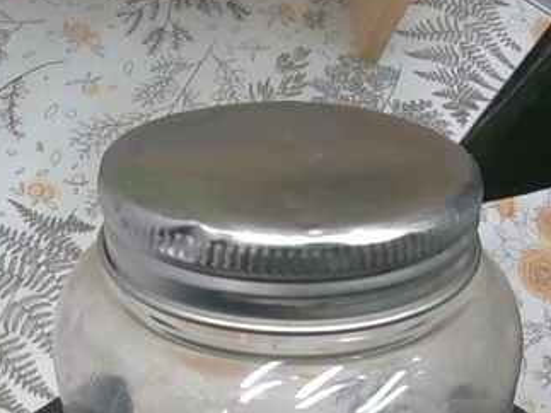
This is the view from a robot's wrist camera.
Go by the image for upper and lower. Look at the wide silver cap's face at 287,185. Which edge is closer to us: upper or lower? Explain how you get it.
Normal (right, down, forward): x=0.02, y=-0.90, z=-0.44
Result: The lower edge
